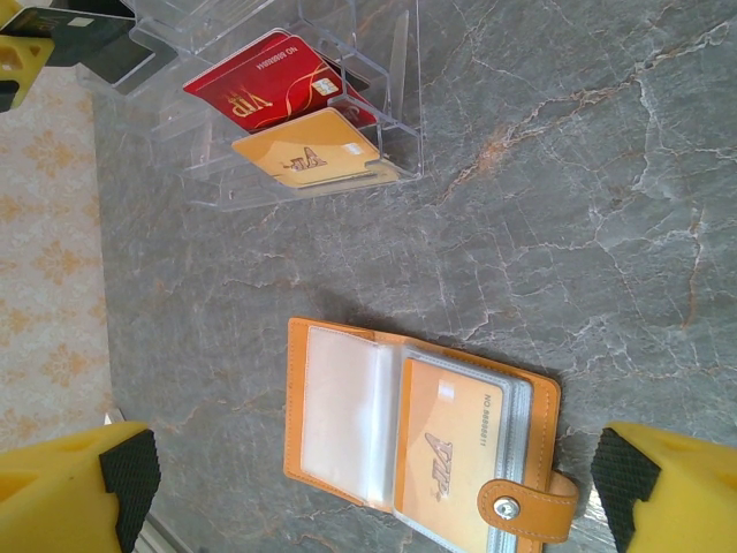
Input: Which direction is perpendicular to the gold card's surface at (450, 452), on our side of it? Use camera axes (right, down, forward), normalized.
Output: x=-0.67, y=0.08, z=-0.74
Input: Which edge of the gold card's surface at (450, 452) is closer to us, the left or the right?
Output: Right.
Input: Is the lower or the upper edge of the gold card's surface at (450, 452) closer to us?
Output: Upper.
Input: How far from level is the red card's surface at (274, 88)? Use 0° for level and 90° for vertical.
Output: 62°.
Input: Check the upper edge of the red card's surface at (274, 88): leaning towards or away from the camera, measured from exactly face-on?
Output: Towards.
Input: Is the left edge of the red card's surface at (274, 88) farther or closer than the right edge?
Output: Farther.
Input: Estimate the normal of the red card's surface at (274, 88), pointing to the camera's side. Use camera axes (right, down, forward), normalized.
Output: x=-0.27, y=0.92, z=-0.28
